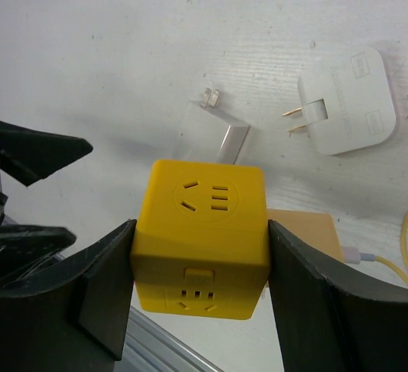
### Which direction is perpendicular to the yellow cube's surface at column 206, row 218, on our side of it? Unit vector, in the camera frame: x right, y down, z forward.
(0.06, -0.66, -0.75)

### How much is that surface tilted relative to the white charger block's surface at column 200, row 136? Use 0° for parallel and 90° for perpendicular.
63°.

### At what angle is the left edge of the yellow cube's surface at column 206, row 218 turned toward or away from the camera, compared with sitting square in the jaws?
3° toward the camera.

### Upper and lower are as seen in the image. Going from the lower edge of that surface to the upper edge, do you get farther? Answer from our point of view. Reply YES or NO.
YES

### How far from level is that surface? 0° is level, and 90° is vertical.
64°.

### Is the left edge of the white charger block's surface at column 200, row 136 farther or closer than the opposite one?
Farther.

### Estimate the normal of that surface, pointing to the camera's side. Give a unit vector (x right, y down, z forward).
(-0.61, 0.14, -0.78)

